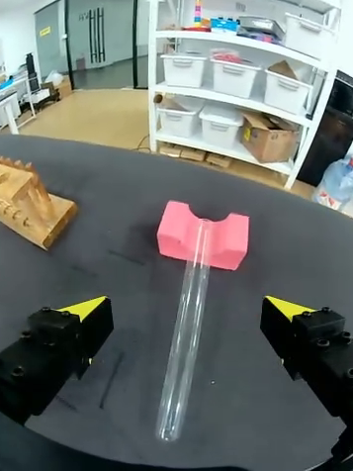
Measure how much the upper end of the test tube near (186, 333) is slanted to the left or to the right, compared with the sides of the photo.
to the right by 10°
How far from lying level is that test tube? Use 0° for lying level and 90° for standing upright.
5°
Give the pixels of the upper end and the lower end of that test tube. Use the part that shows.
(205, 220) and (165, 441)
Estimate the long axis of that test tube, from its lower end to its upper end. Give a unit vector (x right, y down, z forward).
x=0.20, y=-0.84, z=0.50
